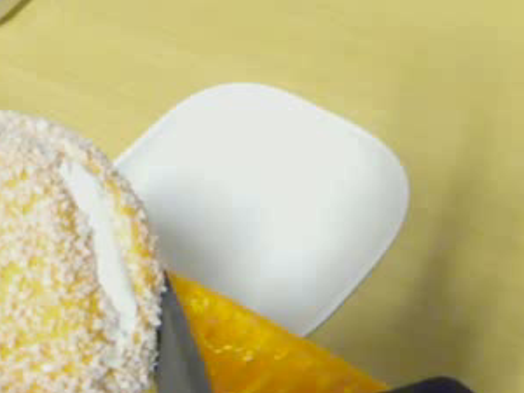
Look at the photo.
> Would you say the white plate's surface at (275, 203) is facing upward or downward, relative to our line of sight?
up
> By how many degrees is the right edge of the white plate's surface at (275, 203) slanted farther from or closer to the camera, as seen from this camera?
closer by 1 degree
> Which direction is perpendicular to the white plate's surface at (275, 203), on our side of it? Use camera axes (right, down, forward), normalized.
[-0.03, -0.47, -0.88]
